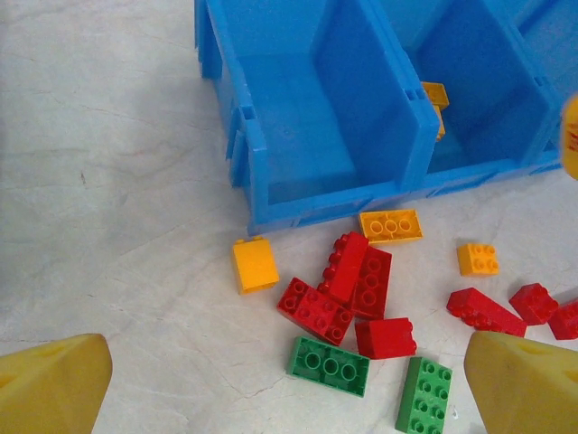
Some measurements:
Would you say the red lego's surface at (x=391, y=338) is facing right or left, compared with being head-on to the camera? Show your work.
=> Normal (right, down, forward): x=0.23, y=-0.36, z=-0.90
Result: Right
